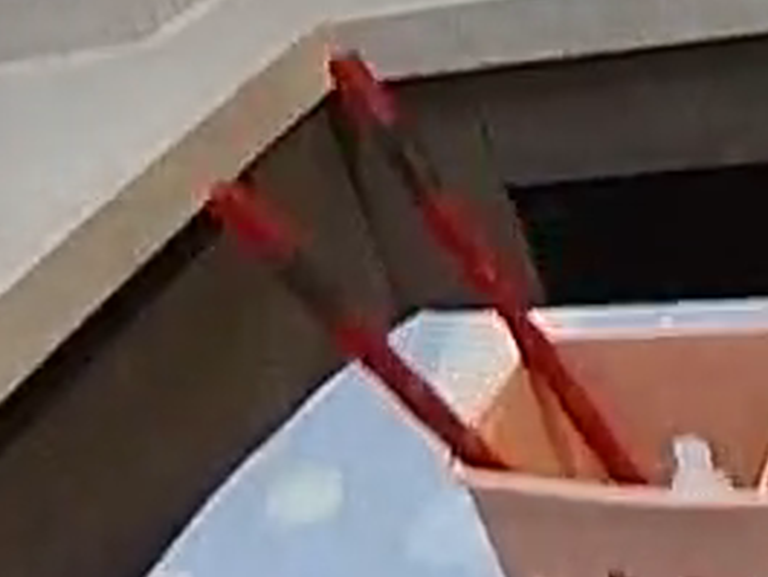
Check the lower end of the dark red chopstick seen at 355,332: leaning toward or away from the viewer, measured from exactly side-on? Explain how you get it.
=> Ends: lower 498,478; upper 217,182
Axis, upper to lower (right, down, forward): x=0.65, y=0.69, z=0.34
Result: away
